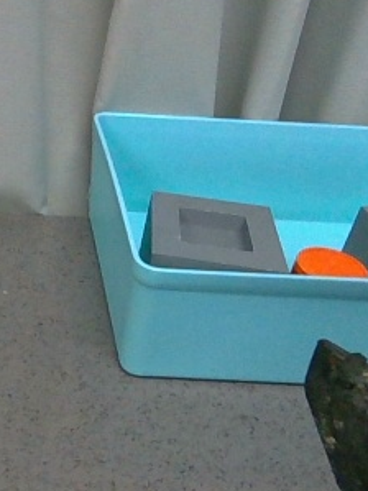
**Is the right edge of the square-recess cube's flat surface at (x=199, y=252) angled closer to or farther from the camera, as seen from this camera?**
Farther

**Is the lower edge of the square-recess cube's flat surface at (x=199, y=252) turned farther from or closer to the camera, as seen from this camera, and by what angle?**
Closer by 58°

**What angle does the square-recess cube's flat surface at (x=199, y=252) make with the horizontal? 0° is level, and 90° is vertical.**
1°

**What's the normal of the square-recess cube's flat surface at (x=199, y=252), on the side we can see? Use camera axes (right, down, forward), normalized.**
(0.21, -0.83, -0.51)

